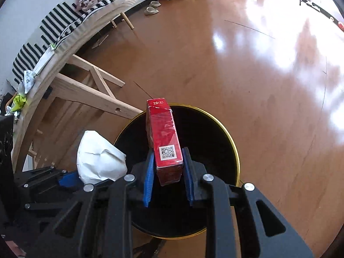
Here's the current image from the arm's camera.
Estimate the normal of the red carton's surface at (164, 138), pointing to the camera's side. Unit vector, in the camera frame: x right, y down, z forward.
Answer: (-0.02, -0.59, -0.81)
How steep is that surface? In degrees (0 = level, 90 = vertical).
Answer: 22 degrees
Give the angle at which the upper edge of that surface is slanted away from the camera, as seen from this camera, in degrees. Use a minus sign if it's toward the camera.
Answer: 32
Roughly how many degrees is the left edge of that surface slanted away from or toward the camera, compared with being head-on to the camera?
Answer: Away by 4 degrees
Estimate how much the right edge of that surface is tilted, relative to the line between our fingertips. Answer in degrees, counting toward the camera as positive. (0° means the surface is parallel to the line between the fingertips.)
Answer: 2
